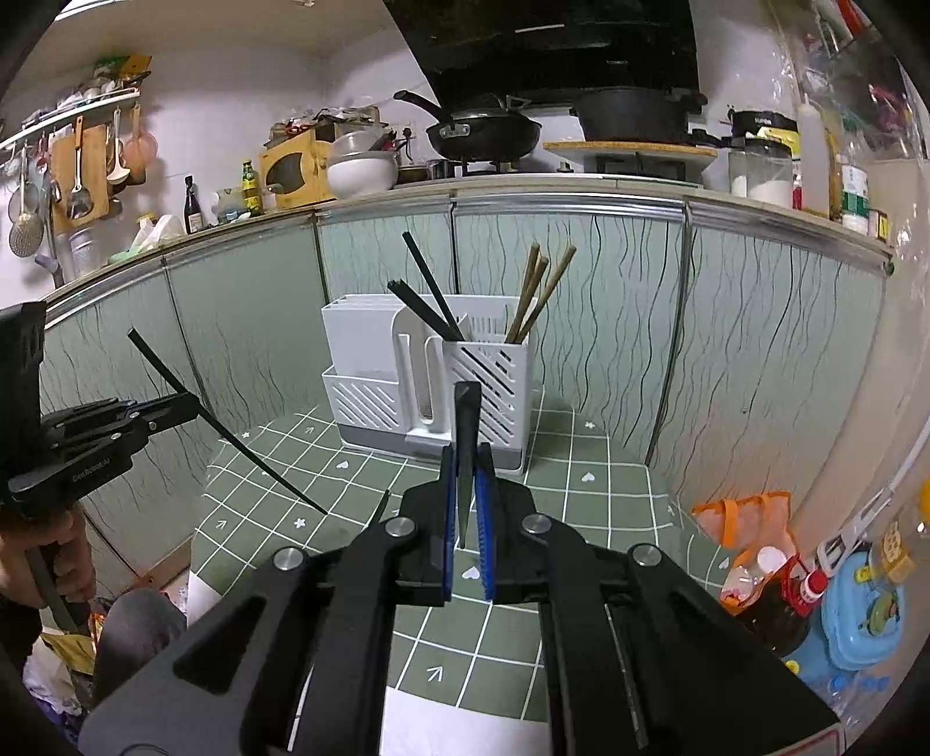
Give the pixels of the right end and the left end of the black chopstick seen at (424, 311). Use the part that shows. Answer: (458, 344) and (390, 279)
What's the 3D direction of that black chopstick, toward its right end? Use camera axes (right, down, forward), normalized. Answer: (0.55, 0.48, 0.68)
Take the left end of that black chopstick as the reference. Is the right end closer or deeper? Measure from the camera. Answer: deeper
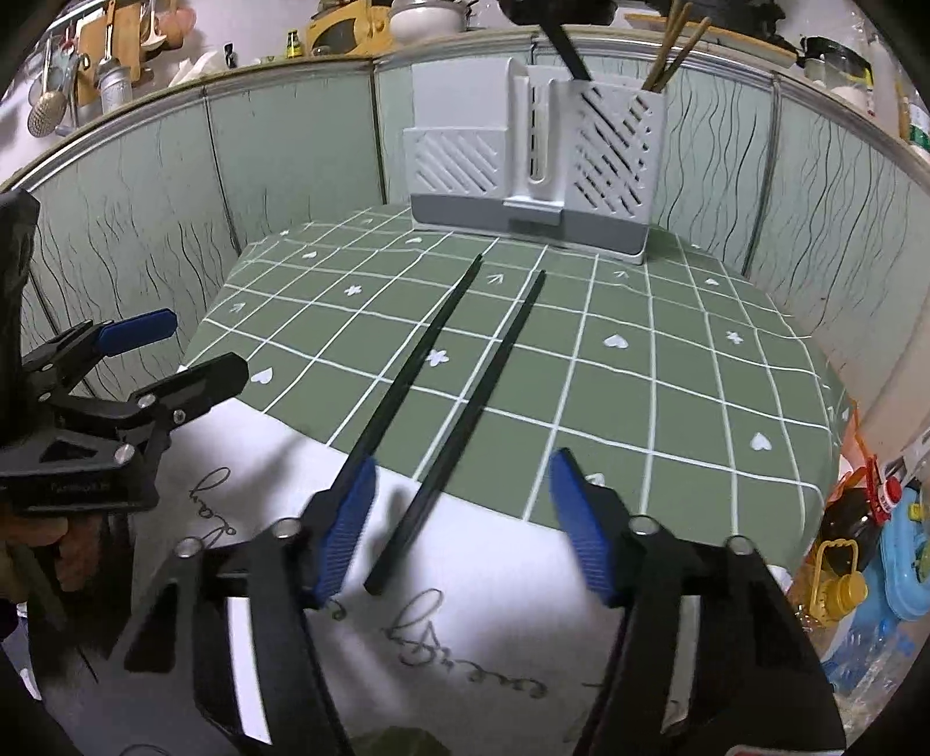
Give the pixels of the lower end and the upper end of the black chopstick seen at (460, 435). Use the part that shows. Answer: (372, 594) and (544, 270)
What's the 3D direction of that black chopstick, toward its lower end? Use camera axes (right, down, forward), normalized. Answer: (-0.38, 0.65, -0.66)
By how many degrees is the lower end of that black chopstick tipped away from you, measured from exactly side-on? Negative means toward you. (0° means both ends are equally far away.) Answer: -44
